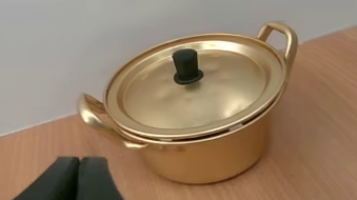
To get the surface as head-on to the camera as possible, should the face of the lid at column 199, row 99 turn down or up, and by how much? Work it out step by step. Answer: Normal (right, down, forward): (-0.22, -0.79, -0.57)
Result: turn it 54 degrees down
